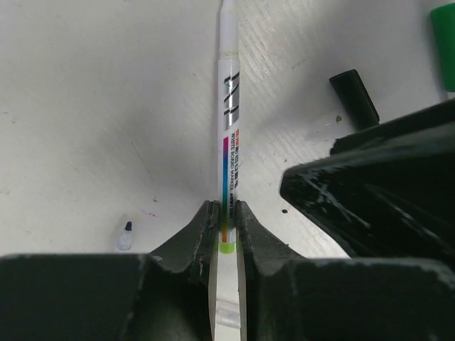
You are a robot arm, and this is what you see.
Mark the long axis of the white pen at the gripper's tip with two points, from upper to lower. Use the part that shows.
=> column 230, row 0 and column 227, row 253
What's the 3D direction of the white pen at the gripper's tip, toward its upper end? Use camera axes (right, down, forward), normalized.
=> x=0.01, y=-0.96, z=-0.28
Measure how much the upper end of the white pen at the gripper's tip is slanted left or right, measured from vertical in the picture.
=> 1° right.
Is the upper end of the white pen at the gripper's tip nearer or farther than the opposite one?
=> Nearer.
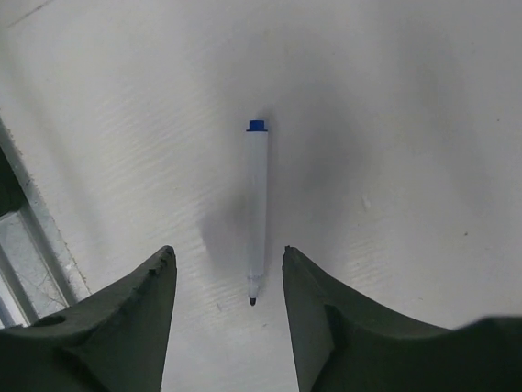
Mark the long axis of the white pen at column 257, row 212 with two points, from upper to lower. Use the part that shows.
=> column 258, row 120 and column 255, row 305
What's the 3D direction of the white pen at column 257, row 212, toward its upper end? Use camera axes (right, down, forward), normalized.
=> x=0.01, y=-0.99, z=-0.13
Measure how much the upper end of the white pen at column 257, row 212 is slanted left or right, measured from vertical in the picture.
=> 1° right.
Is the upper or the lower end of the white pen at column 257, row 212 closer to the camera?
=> Upper.
